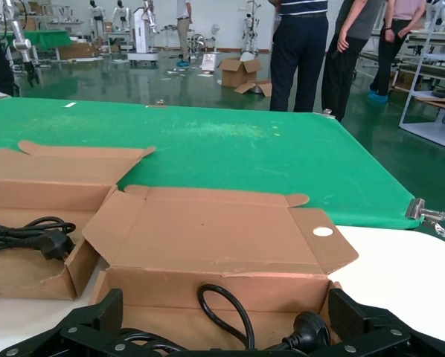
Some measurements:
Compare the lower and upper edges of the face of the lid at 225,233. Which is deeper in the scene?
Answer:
upper
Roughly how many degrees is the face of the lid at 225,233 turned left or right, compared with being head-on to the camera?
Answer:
right by 7°
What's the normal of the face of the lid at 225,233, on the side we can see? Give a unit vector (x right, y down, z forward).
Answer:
x=0.06, y=-0.93, z=-0.37
